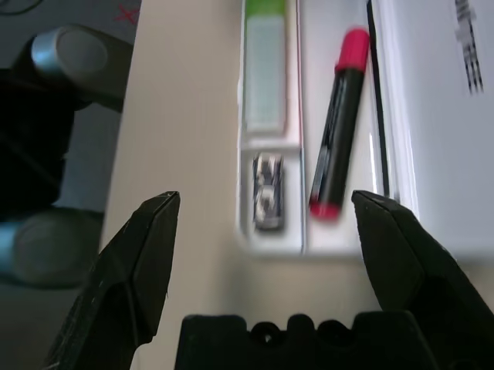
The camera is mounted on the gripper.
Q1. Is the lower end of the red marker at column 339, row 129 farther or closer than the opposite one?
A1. closer

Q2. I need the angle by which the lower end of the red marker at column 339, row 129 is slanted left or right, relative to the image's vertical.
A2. left by 10 deg

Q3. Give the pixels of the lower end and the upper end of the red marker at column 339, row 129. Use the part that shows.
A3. column 323, row 218 and column 357, row 28

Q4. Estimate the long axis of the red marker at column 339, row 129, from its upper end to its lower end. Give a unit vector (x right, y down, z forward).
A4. (-0.23, 0.95, -0.20)

